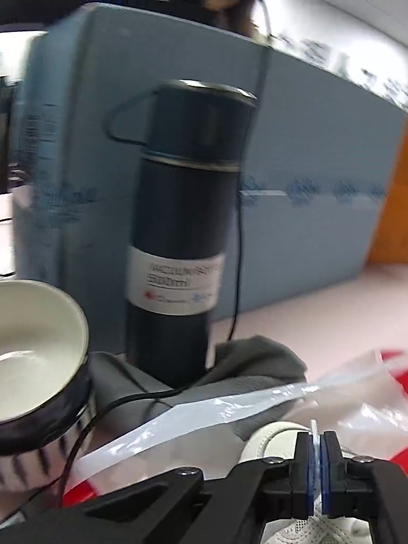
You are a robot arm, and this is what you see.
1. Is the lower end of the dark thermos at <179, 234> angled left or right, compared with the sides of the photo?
Left.
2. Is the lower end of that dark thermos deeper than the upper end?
Yes.
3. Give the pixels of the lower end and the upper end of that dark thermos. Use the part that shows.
<163, 388> and <210, 84>
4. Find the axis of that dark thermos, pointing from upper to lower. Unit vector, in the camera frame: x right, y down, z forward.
(-0.14, 0.92, 0.36)
